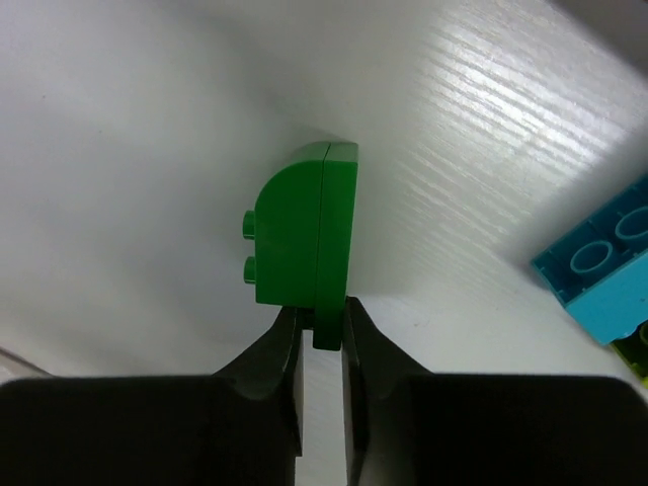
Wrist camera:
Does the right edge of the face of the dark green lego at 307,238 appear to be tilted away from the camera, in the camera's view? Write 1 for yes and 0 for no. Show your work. Normal (right, down, forward): [-0.09, 0.38, -0.92]
Result: 0
